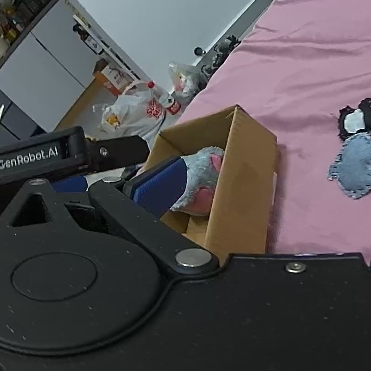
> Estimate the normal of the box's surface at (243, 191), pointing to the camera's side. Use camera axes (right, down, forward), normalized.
x=0.56, y=-0.20, z=-0.80
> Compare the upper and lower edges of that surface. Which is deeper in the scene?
upper
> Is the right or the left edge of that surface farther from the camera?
right
